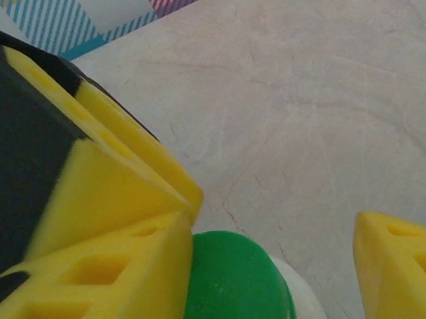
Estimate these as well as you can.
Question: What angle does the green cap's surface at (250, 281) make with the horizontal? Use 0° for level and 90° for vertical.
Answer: 4°

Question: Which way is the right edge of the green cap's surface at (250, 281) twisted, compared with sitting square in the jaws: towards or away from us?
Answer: towards us

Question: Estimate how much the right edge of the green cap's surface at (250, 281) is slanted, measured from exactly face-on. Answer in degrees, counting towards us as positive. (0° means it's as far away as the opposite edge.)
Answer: 17

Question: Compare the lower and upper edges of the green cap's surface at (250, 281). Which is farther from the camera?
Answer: the upper edge

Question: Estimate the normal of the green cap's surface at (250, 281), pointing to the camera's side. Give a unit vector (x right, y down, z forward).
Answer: [-0.32, -0.66, -0.68]

